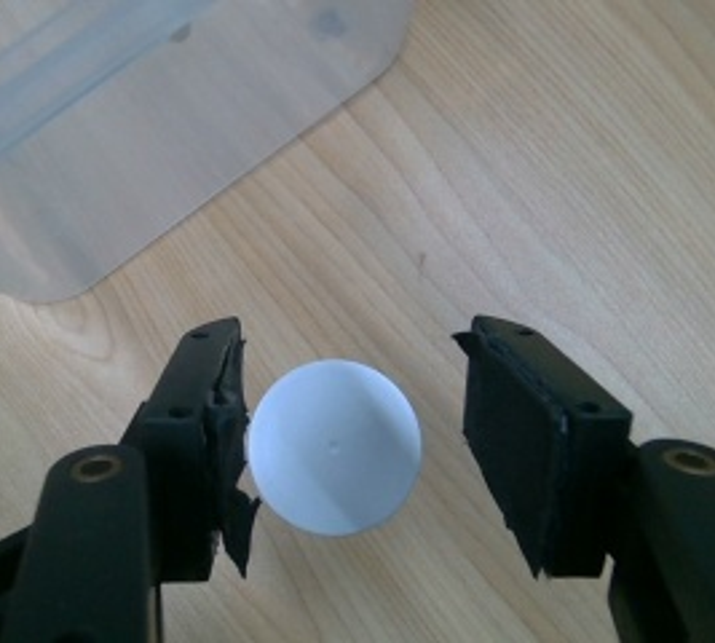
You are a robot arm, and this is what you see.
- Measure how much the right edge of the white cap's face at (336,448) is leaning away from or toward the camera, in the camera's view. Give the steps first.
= Normal (right, down, forward): (0.06, -0.16, -0.99)
Result: 1° away.
